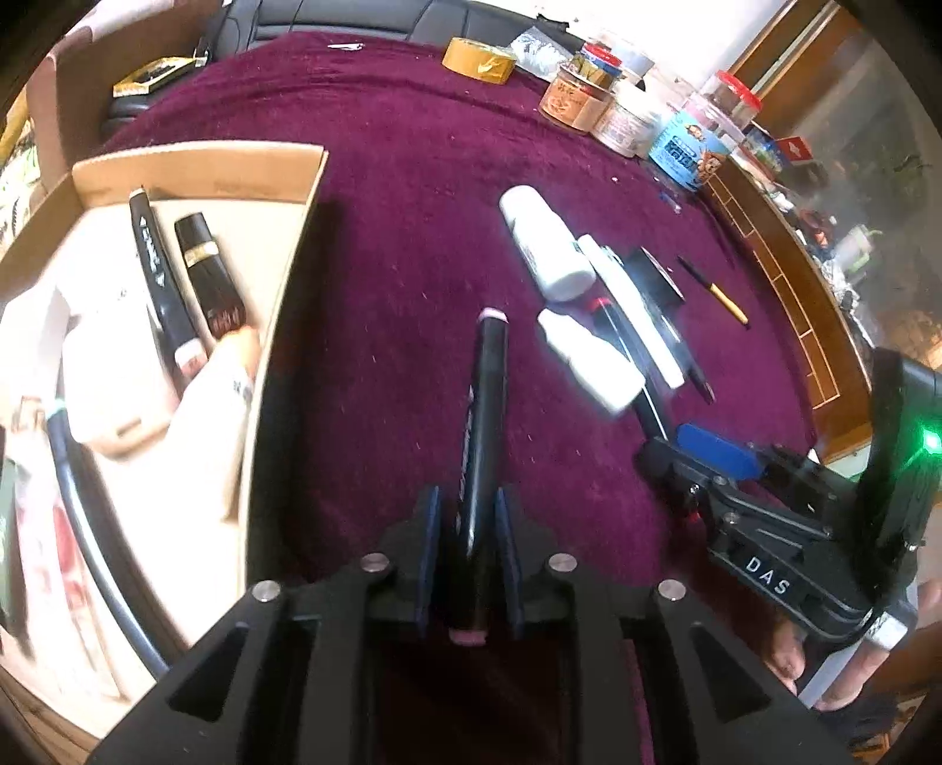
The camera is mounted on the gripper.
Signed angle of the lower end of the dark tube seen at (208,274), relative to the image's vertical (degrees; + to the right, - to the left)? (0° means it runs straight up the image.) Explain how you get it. Ends: lower (235,332); upper (186,215)
Result: 23
